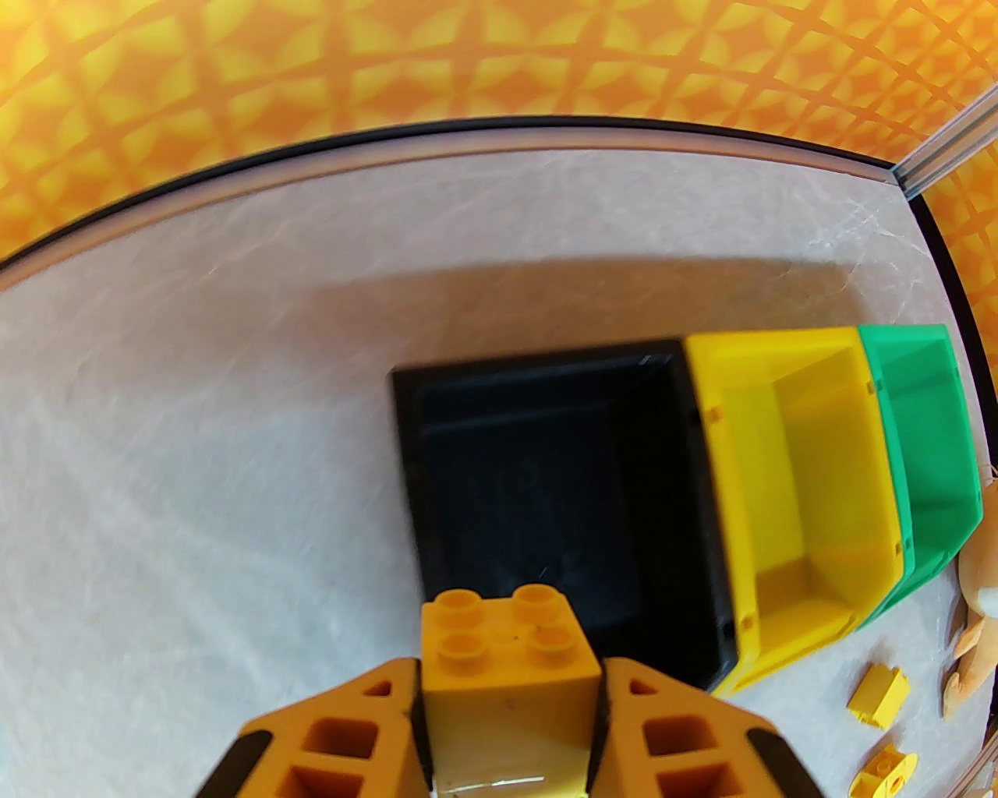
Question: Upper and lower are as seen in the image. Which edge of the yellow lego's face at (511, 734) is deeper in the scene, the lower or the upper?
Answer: The lower edge

